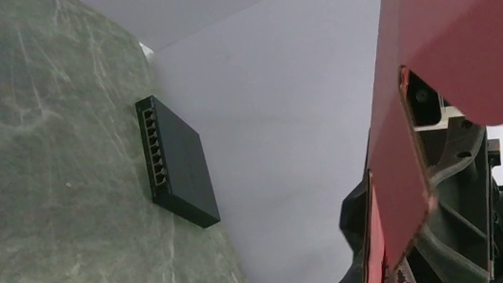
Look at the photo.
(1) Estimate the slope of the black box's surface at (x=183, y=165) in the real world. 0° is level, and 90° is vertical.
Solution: 1 degree
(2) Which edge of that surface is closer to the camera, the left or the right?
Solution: the left edge
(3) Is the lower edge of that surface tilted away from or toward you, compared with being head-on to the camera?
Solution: toward me
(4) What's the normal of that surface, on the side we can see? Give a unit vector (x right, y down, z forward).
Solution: x=0.86, y=-0.45, z=-0.26
